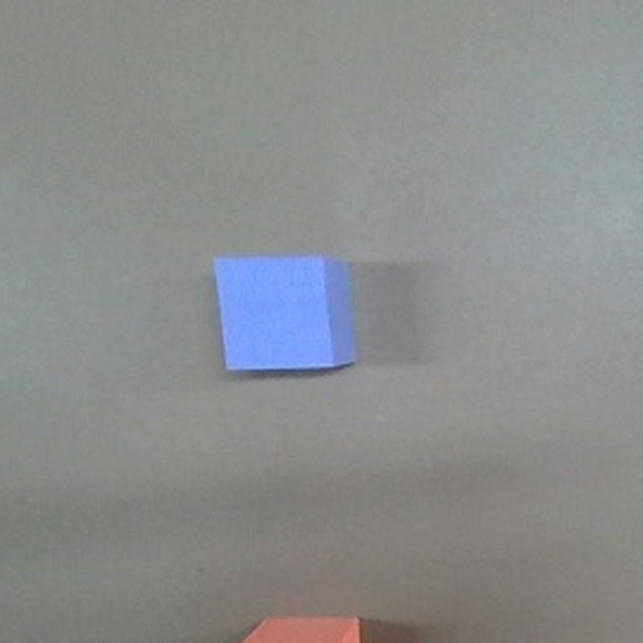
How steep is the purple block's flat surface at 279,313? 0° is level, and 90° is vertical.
1 deg
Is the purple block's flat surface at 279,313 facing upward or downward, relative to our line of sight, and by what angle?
2 deg downward
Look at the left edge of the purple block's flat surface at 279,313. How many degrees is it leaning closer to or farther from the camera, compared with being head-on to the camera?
18 deg farther from the camera
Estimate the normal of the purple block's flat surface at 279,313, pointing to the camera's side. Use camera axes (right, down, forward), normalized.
x=-0.26, y=0.04, z=-0.96
